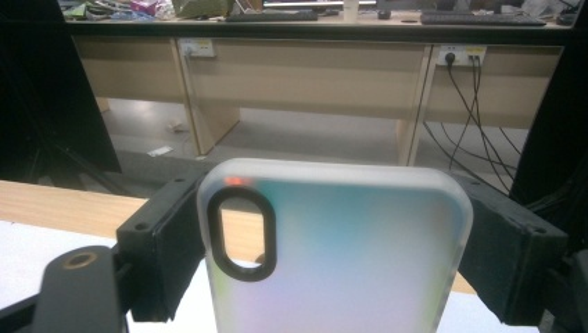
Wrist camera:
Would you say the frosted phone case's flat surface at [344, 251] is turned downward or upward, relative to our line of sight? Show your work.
Normal (right, down, forward): (-0.07, 0.38, -0.92)
Result: downward
